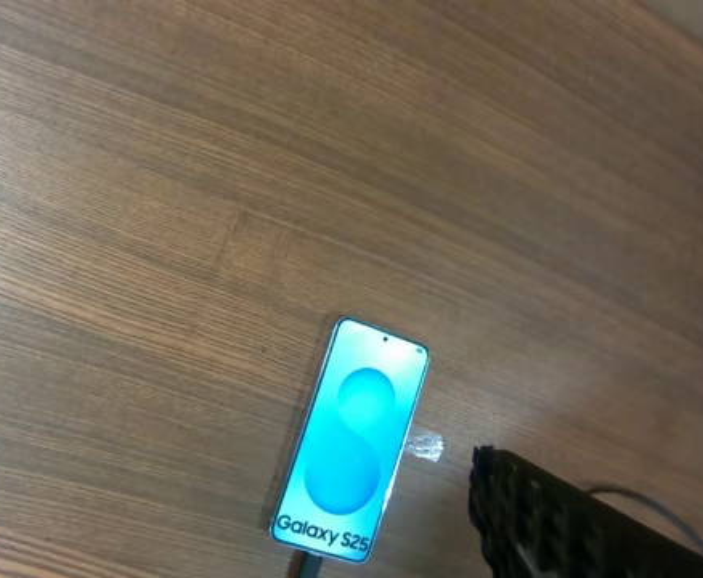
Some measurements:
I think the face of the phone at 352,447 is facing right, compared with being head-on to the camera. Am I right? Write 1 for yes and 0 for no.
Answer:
1
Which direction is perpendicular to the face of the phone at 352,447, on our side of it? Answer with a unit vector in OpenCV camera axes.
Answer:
(0.40, -0.06, -0.91)
